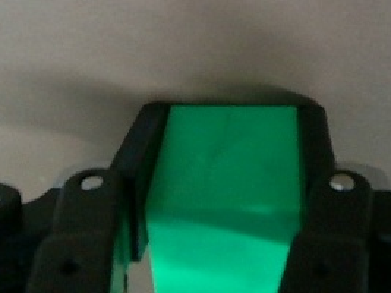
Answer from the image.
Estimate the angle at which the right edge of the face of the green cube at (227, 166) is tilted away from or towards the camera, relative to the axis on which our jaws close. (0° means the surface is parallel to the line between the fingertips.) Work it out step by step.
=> Normal (right, down, forward): [-0.06, -0.71, -0.70]
Line between the fingertips: [0.99, 0.00, -0.13]
Result: away from the camera by 2°
